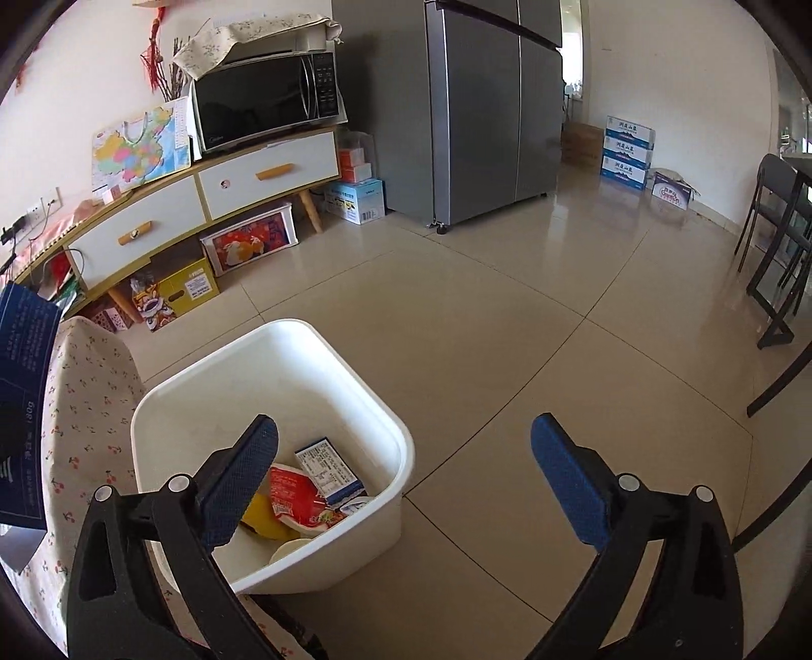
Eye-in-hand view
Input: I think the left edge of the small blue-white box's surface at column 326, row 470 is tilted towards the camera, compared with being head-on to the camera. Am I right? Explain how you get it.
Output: Normal (right, down, forward): [-0.07, -0.64, -0.76]
Result: nope
